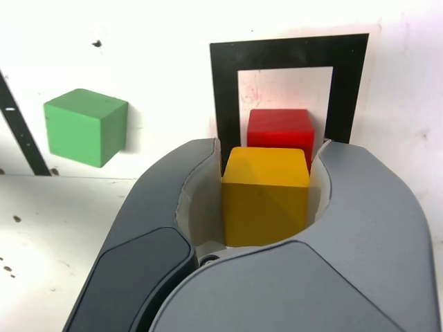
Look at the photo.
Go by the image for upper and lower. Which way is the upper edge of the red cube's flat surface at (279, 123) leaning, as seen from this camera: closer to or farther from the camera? farther
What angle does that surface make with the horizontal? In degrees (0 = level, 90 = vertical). 89°
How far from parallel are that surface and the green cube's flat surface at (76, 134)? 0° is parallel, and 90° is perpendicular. 88°
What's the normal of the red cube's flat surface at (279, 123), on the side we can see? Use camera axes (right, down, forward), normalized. x=-0.06, y=-0.85, z=-0.53
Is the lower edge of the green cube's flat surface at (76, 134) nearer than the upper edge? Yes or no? no
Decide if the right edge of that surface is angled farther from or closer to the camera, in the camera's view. closer
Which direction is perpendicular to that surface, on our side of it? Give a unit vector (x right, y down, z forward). x=-0.14, y=0.50, z=-0.85
